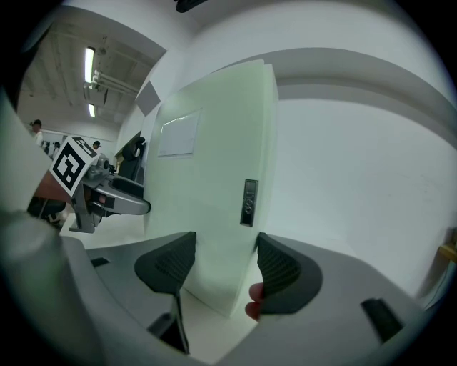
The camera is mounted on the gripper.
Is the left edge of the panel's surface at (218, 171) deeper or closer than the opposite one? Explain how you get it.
Normal (right, down, forward): (-0.50, -0.07, -0.86)
Result: deeper
